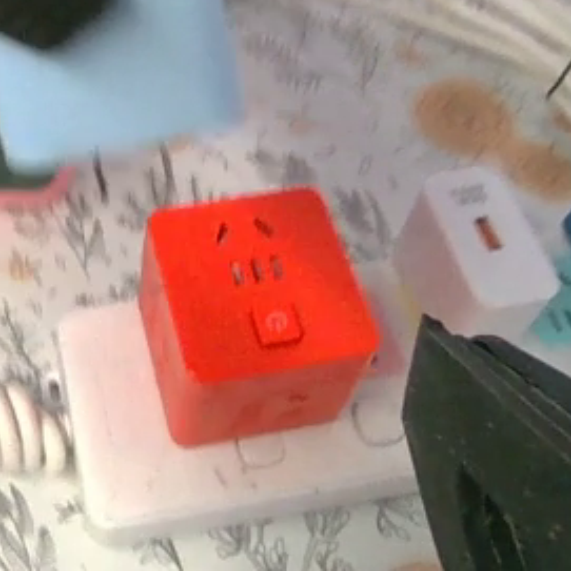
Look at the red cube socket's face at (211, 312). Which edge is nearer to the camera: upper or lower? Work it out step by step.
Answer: Normal (right, down, forward): (0.17, -0.45, -0.88)
Result: Lower.
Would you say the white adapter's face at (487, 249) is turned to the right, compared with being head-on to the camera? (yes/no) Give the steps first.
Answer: Normal (right, down, forward): (0.14, -0.45, -0.88)
Result: Yes.
